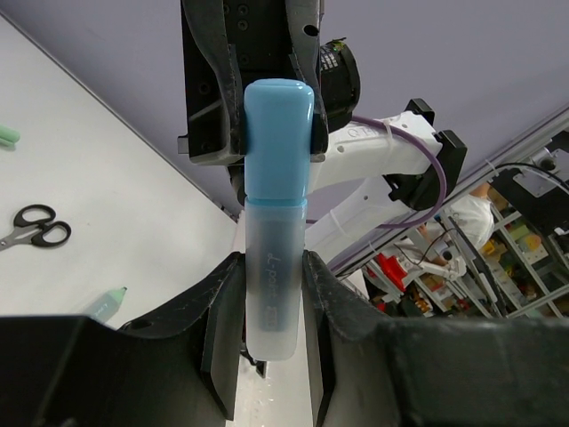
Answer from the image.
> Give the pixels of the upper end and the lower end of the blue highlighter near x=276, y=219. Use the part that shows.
x=280, y=79 and x=271, y=360
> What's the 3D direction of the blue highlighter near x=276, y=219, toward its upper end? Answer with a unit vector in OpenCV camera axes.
x=0.04, y=-0.90, z=-0.44
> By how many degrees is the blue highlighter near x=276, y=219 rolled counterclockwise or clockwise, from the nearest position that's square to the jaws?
Clockwise by 3 degrees.
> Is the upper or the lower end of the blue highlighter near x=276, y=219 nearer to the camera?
The upper end.
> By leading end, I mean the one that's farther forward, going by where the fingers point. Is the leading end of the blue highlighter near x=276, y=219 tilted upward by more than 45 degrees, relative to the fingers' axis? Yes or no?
Yes.
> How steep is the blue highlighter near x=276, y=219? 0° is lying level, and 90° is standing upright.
44 degrees.
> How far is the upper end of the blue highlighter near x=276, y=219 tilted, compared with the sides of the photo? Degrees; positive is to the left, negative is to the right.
-2
